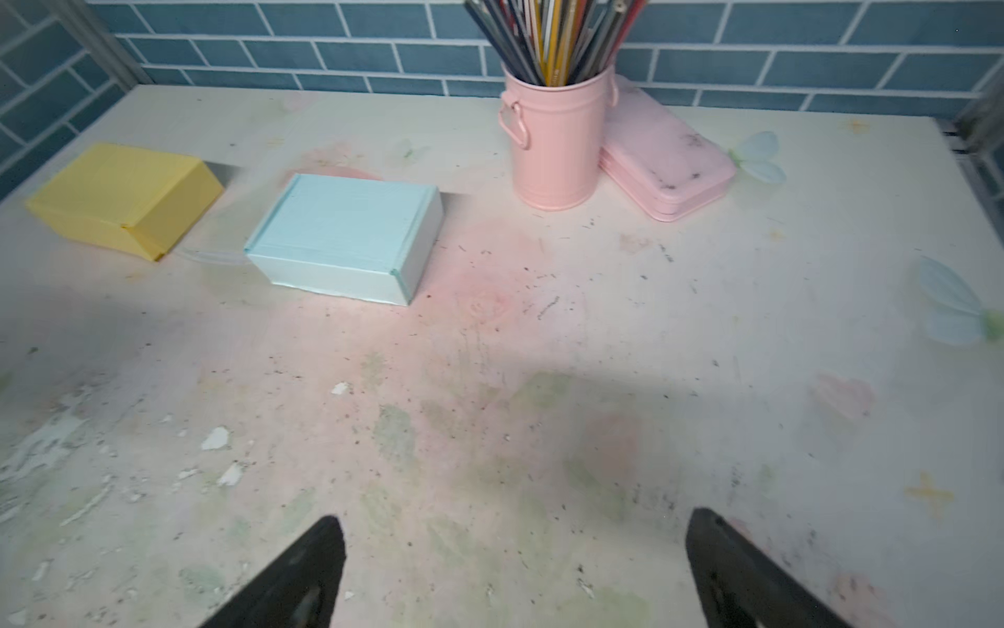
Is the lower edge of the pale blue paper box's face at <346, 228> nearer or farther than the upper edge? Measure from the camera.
nearer
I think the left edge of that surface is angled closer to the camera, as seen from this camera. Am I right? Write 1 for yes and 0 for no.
0
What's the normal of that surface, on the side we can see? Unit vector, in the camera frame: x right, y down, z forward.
[-0.10, -0.53, -0.84]
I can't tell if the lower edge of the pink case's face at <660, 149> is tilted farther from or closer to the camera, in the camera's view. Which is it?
closer
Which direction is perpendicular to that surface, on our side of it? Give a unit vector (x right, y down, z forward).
[-0.11, -0.51, -0.85]
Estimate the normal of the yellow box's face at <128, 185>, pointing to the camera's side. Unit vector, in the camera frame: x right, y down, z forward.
[-0.08, -0.53, -0.85]
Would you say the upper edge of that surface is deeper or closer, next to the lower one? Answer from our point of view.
deeper
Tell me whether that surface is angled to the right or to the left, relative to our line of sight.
left
